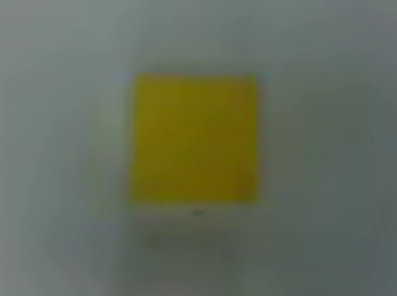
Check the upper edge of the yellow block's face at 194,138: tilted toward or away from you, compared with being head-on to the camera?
away from me
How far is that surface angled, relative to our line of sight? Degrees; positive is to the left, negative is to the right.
-9
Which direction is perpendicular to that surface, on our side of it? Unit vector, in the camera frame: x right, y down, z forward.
(0.16, -0.14, -0.98)
